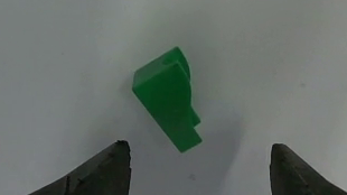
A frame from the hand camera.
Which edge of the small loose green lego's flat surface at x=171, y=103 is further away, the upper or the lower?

The lower edge.

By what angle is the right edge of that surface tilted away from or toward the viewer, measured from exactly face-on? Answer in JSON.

{"direction": "away", "degrees": 2}

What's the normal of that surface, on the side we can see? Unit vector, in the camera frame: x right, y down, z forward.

(0.03, 0.43, -0.90)

